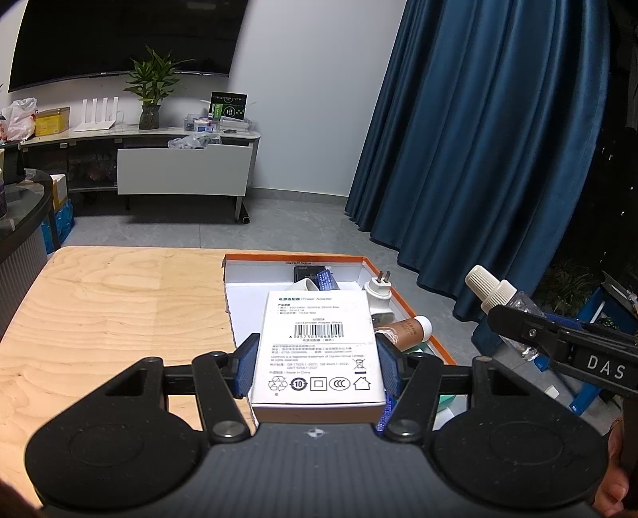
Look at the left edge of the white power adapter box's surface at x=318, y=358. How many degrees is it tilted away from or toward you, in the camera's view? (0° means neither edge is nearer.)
Away from me by 2 degrees.
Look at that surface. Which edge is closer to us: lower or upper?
The lower edge.
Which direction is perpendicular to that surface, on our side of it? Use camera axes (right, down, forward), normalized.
[-0.03, -0.84, -0.54]
